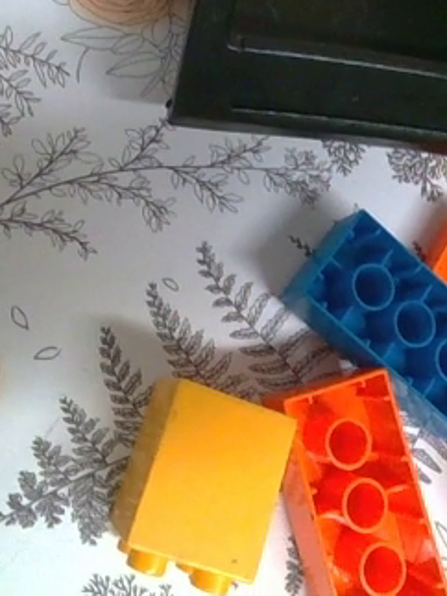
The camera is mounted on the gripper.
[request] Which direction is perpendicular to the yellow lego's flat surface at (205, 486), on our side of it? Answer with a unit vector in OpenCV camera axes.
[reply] (0.27, -0.05, -0.96)
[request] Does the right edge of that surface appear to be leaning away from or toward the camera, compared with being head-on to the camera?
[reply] Away
